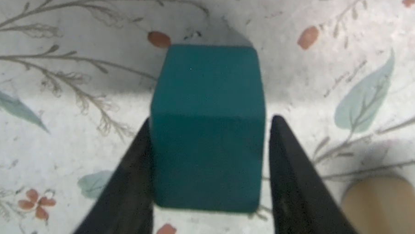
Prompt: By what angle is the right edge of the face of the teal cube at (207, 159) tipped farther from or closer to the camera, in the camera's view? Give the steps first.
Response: Normal (right, down, forward): (-0.04, 0.61, -0.79)
Result: closer to the camera by 3°

